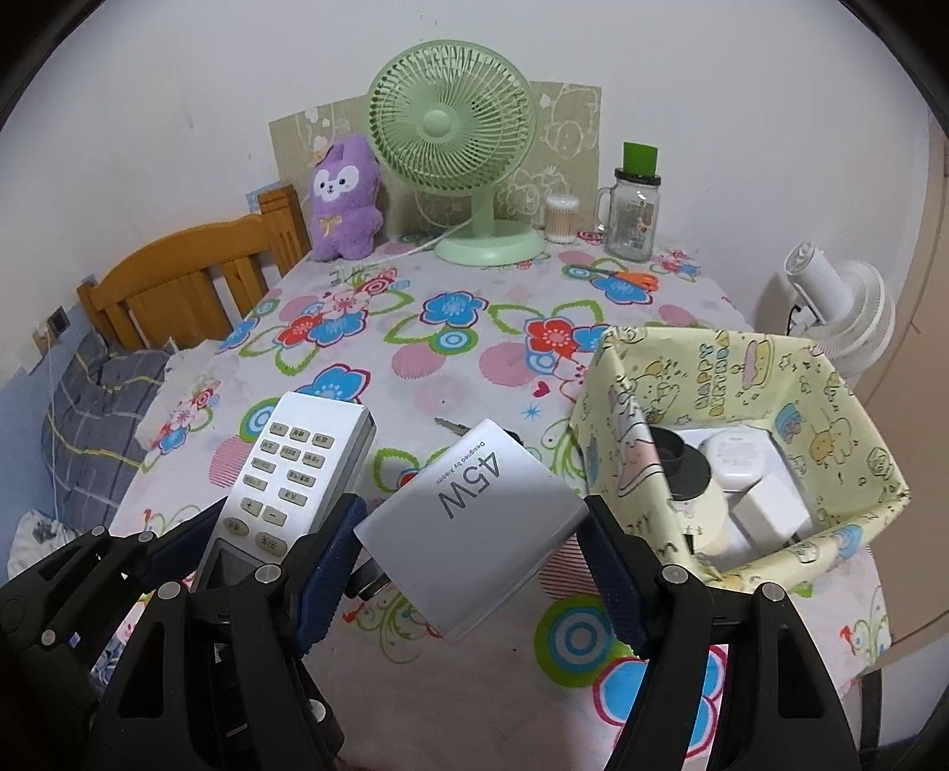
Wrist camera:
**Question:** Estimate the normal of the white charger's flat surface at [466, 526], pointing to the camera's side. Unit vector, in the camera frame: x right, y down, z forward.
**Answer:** [-0.08, -0.57, -0.82]

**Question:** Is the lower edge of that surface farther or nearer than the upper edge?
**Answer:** nearer

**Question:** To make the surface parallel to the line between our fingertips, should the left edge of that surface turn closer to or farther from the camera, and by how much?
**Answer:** turn it closer to the camera by 5°

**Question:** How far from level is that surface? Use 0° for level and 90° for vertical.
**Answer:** 13°

